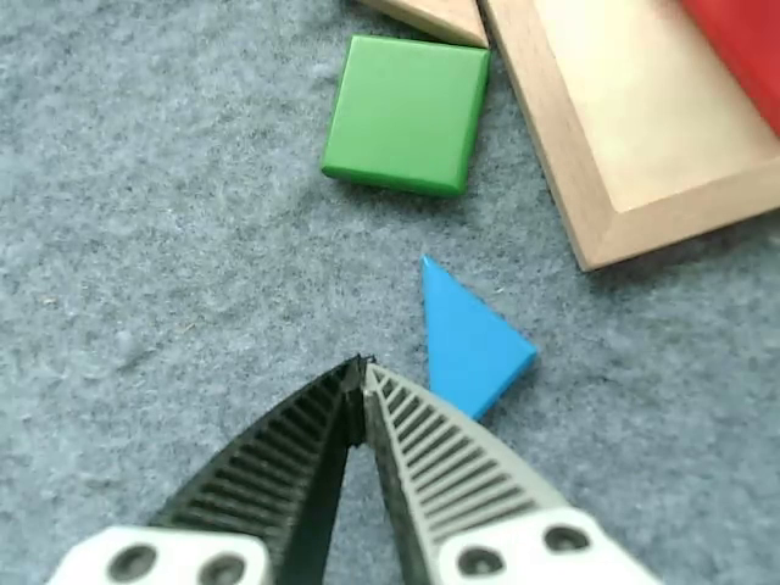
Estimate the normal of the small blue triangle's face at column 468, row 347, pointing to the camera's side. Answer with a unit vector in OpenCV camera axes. x=-0.18, y=-0.11, z=-0.98
